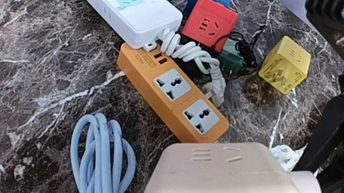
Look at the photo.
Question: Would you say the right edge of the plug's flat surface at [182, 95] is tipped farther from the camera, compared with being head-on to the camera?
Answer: yes

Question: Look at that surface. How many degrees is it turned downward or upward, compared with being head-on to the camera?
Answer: 31° up

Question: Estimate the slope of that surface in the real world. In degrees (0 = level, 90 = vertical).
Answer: 1°

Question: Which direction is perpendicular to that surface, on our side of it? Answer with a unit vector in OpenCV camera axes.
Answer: (0.28, -0.49, -0.83)

